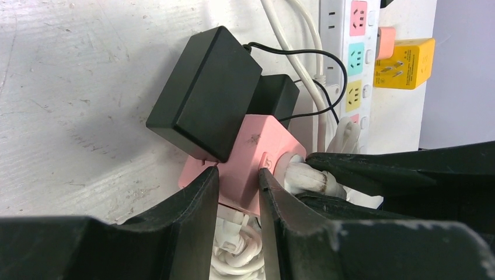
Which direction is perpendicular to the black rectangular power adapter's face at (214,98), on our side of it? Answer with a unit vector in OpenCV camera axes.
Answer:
x=0.70, y=0.00, z=-0.71
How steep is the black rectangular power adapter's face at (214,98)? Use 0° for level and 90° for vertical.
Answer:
13°
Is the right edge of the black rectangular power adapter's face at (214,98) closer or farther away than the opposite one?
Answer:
Farther away
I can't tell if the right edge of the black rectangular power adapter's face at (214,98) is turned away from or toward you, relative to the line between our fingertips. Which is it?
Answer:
Away
